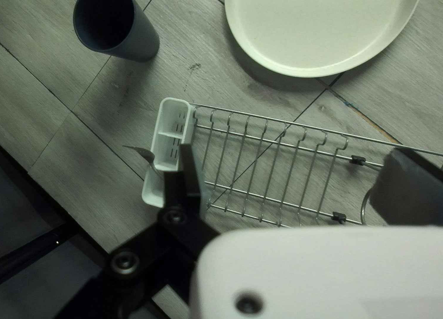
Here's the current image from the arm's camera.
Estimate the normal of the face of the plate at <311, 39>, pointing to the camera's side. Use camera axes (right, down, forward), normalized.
[-0.10, 0.08, -0.99]
